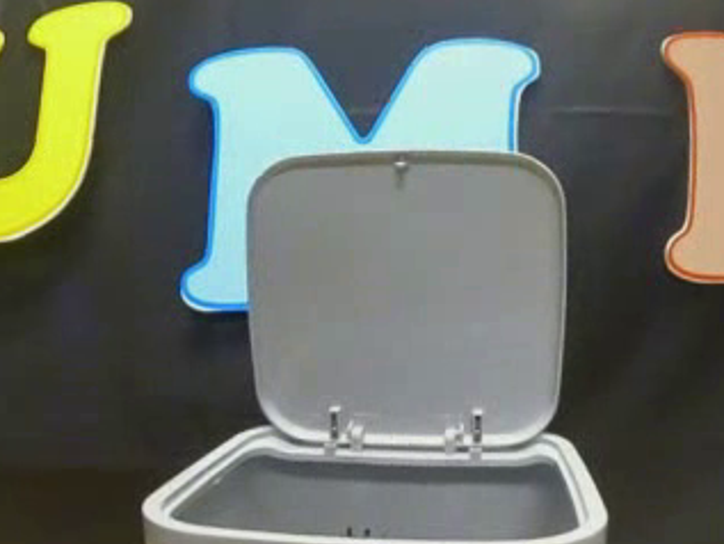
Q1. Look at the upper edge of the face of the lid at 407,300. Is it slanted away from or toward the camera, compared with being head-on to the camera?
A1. Toward the camera.

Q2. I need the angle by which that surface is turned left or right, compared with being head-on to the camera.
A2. Left by 6°.

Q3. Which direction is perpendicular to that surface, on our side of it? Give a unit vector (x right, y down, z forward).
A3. x=-0.17, y=0.11, z=-0.98

